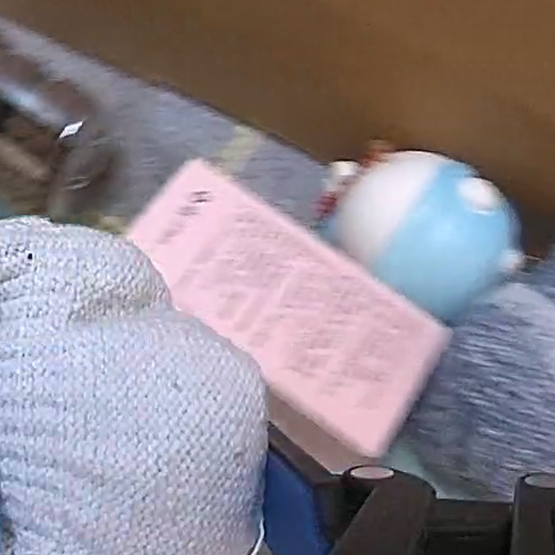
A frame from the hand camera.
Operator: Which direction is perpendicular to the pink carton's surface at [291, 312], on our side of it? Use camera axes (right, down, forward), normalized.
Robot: x=0.21, y=-0.43, z=-0.88
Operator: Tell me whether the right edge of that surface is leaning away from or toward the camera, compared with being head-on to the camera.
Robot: away
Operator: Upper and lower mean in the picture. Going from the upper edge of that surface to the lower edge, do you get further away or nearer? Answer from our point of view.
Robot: nearer
